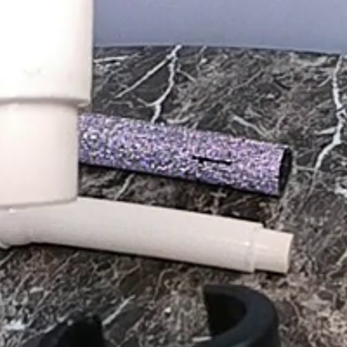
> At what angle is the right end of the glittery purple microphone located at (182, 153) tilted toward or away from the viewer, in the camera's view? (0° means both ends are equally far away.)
26° toward the viewer.
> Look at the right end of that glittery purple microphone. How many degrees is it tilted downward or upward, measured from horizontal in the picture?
10° downward.
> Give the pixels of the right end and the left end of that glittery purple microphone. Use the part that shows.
(288, 174) and (76, 137)
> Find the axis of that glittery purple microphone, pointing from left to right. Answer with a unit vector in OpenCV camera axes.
x=0.88, y=0.17, z=-0.44
